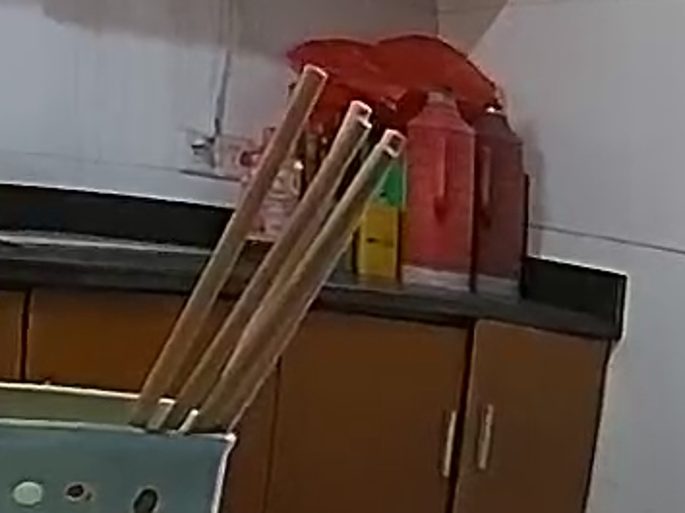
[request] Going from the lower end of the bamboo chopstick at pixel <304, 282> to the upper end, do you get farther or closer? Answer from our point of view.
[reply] closer
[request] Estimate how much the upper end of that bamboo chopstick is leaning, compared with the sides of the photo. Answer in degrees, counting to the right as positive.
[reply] 30
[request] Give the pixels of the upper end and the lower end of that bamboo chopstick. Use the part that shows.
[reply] <391, 129> and <211, 434>
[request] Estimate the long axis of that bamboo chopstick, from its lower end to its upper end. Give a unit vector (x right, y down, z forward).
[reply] [0.54, -0.83, -0.14]
